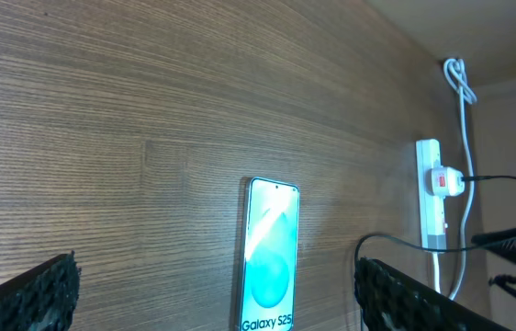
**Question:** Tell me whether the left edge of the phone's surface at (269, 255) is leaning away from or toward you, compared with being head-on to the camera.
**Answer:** Toward

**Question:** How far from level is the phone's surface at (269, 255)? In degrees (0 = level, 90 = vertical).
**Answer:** 2°

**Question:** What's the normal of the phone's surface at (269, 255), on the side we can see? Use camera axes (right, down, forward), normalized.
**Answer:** x=0.66, y=-0.10, z=-0.74

